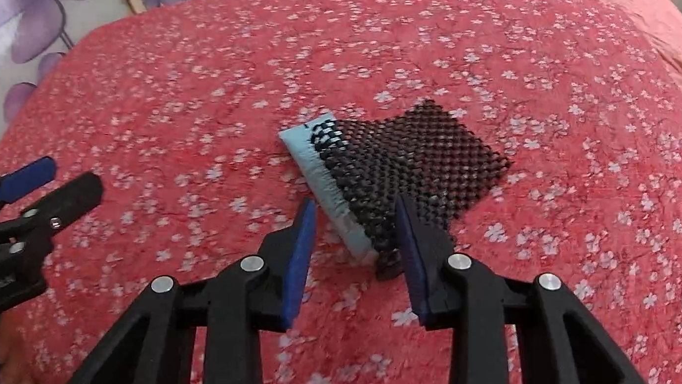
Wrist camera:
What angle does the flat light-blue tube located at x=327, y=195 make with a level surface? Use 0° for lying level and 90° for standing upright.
4°
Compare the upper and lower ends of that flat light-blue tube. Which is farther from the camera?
upper
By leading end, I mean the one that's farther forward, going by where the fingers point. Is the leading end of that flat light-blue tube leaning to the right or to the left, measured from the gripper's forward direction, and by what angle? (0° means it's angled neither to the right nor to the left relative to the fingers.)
left by 31°
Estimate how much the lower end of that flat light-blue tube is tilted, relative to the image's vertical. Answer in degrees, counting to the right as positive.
31
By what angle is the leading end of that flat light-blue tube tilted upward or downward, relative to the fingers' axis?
up by 25°
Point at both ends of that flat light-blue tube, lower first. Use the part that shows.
x=369, y=261 and x=288, y=127
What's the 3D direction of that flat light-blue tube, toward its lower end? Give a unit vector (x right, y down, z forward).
[0.45, 0.69, -0.56]
